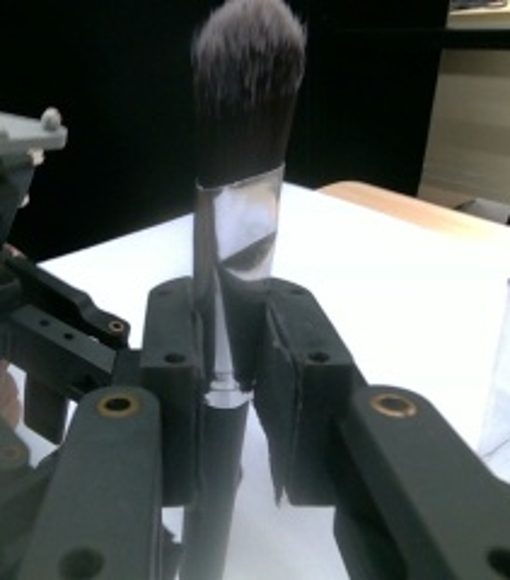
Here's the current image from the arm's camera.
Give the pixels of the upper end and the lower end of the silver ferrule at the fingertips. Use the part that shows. (x=238, y=165) and (x=229, y=408)
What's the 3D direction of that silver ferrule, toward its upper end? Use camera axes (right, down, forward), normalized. [0.05, -0.95, -0.31]
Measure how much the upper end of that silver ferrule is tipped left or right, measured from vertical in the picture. right by 2 degrees
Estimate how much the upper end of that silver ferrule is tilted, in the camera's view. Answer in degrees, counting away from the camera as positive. -19
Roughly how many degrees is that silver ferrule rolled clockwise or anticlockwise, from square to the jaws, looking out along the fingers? 0 degrees
